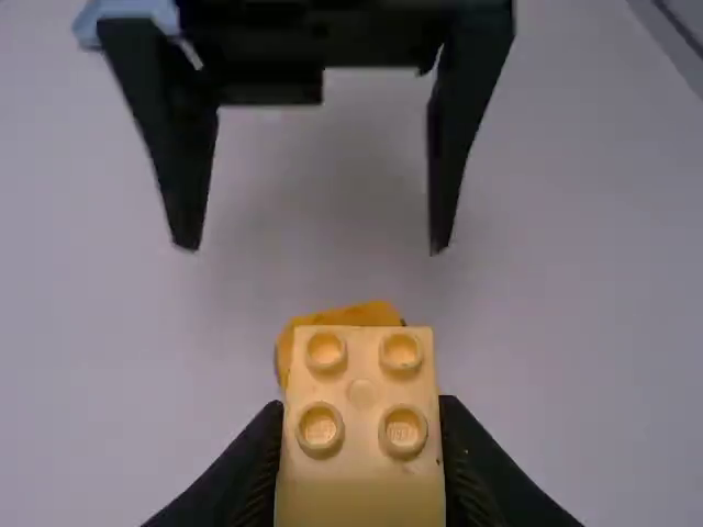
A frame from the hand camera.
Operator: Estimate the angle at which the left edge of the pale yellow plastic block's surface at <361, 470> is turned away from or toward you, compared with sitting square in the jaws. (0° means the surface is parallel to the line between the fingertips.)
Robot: Away by 1°.
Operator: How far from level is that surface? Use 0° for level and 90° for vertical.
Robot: 6°.
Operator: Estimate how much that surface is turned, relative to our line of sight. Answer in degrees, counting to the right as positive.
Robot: -1
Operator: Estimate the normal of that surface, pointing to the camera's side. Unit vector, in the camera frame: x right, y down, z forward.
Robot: x=-0.04, y=-0.51, z=-0.86
